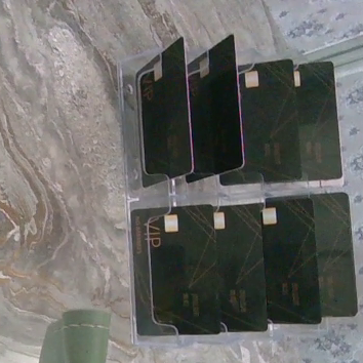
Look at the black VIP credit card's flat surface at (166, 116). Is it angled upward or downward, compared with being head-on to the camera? Up
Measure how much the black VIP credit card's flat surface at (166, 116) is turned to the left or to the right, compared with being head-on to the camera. 47 degrees left
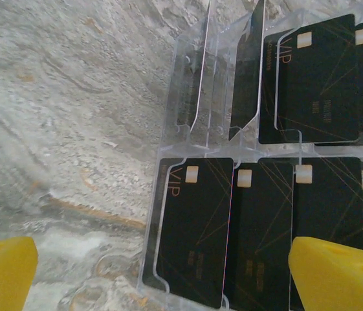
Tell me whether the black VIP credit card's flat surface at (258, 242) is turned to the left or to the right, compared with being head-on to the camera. Left
